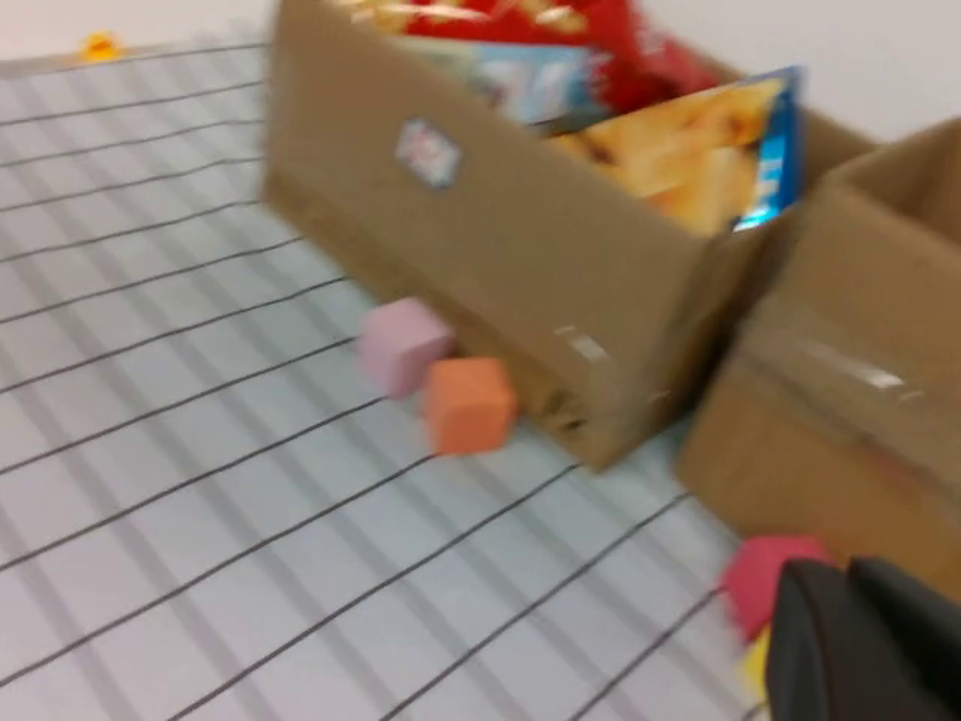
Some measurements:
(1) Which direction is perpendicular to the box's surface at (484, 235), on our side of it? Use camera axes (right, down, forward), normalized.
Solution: [-0.66, 0.35, -0.66]
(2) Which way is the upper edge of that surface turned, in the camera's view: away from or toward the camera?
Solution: Toward
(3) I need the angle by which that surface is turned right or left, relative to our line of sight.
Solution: 43 degrees left
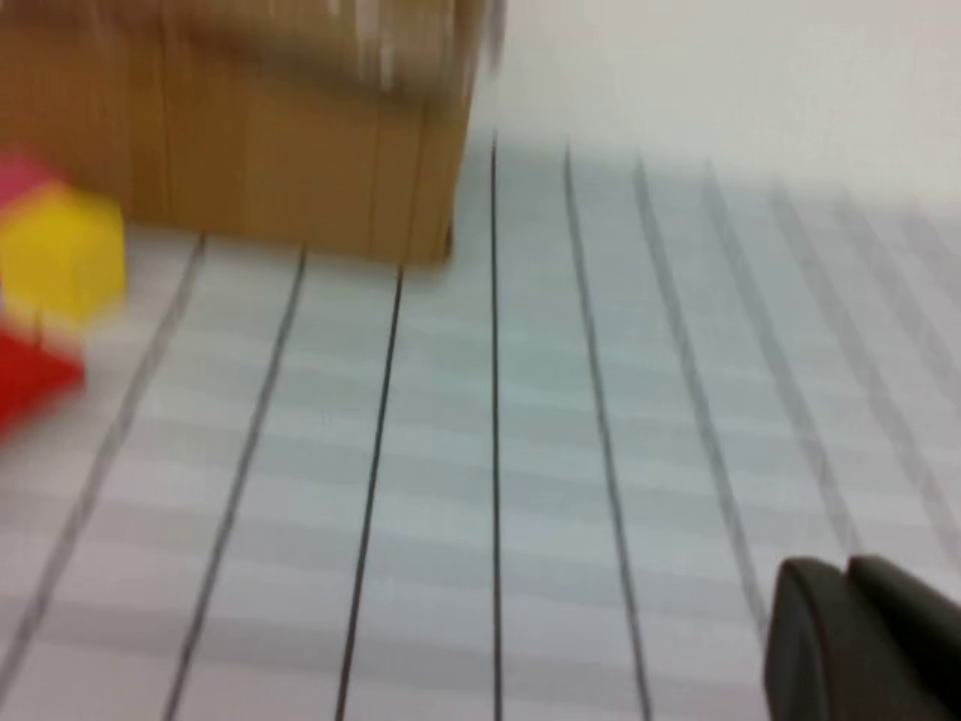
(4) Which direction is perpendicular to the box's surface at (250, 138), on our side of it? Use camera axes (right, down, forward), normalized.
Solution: [0.05, 0.63, -0.77]
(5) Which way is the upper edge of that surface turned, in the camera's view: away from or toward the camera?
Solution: Toward
